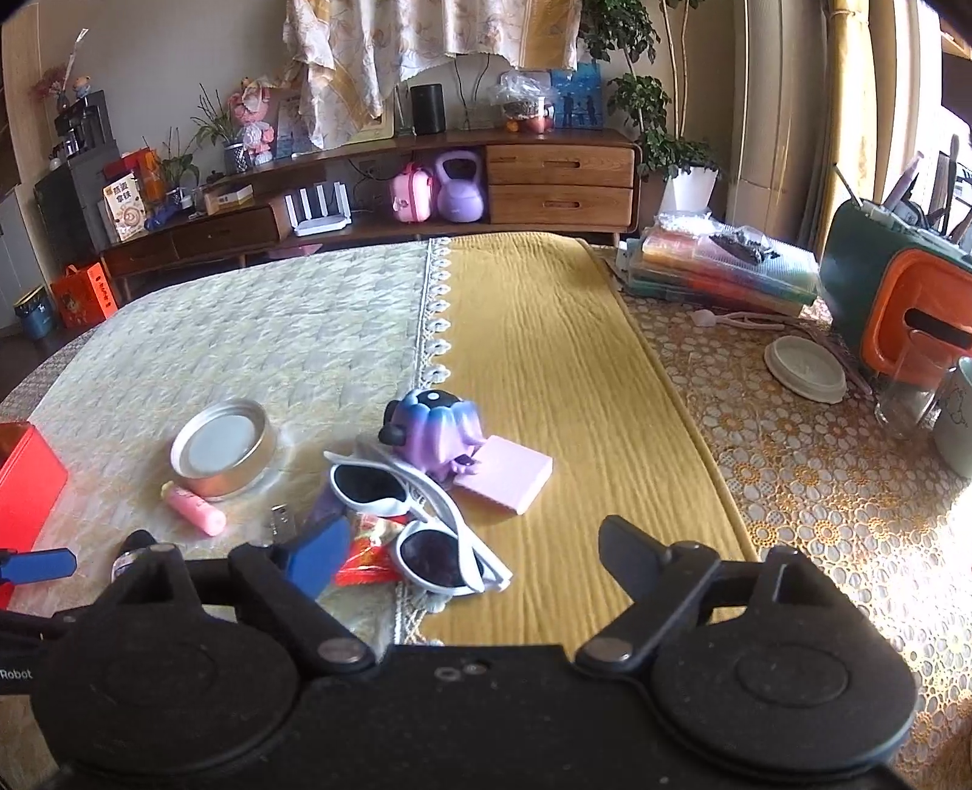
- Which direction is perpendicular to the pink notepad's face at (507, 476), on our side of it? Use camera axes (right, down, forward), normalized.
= x=-0.03, y=-0.74, z=-0.67
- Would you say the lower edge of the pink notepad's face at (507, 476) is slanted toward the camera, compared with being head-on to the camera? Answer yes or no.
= yes
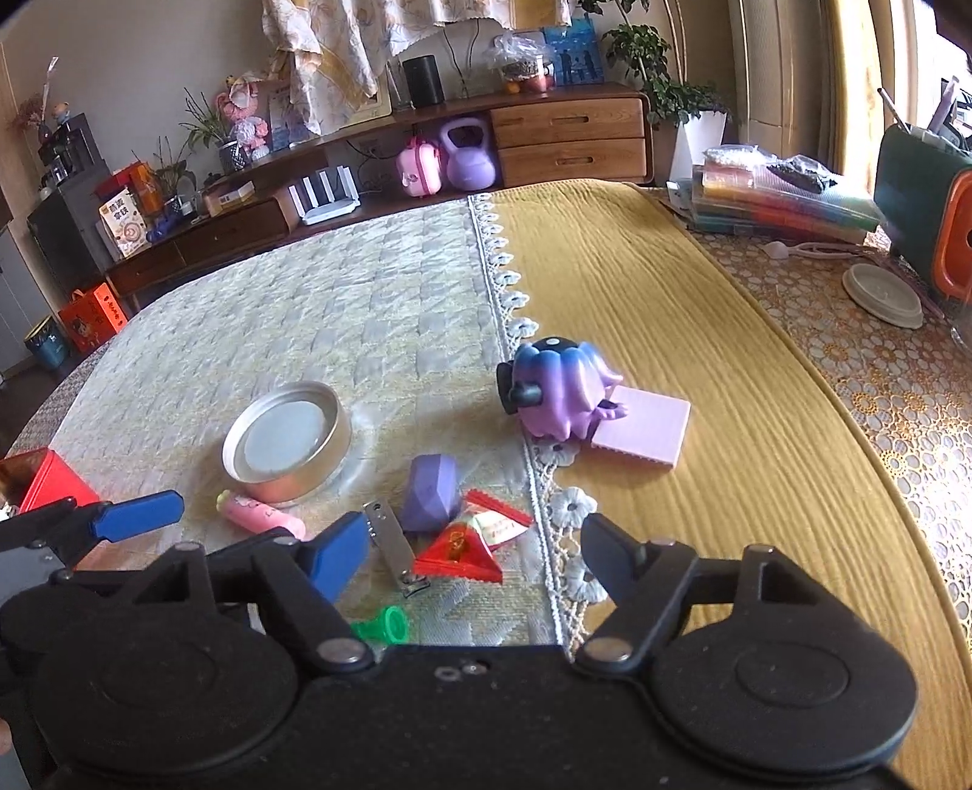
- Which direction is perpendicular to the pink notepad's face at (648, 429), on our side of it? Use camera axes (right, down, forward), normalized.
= x=-0.16, y=-0.69, z=-0.71
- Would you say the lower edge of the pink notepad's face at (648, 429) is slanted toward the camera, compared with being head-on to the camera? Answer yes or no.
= yes
